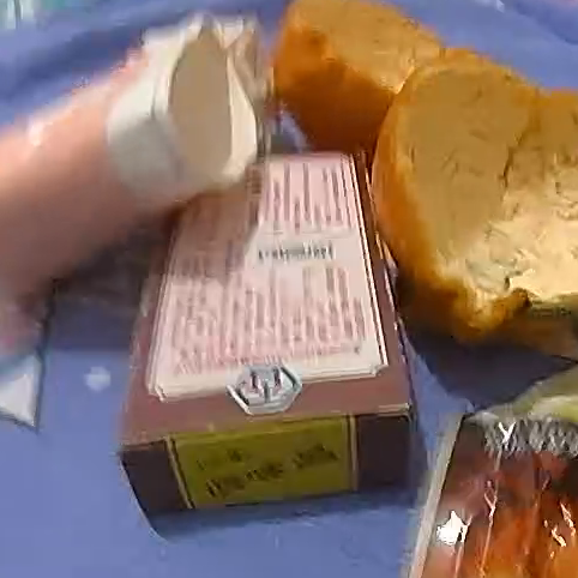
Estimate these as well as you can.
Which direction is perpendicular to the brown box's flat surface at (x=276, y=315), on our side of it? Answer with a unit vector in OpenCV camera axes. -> (-0.07, -0.80, -0.59)
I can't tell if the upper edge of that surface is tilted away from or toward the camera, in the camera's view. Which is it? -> away
